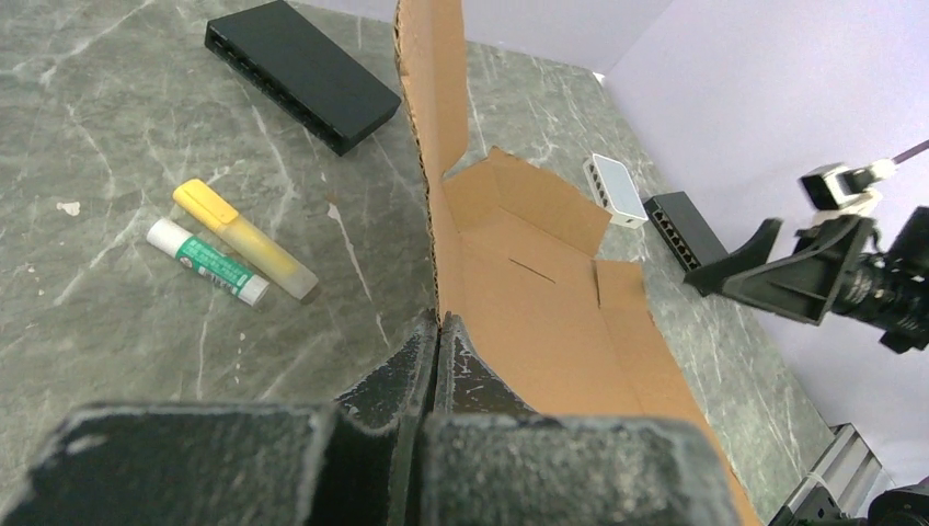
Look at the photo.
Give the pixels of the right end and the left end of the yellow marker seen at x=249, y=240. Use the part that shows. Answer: x=310, y=290 and x=181, y=184
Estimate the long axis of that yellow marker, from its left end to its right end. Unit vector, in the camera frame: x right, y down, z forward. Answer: (0.74, 0.65, 0.14)
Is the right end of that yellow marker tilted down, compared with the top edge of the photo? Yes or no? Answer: yes
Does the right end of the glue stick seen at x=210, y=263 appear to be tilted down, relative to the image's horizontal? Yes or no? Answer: yes
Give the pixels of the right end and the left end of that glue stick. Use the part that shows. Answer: x=262, y=296 and x=153, y=226
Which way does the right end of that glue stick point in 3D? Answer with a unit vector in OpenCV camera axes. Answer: (0.80, 0.57, 0.17)
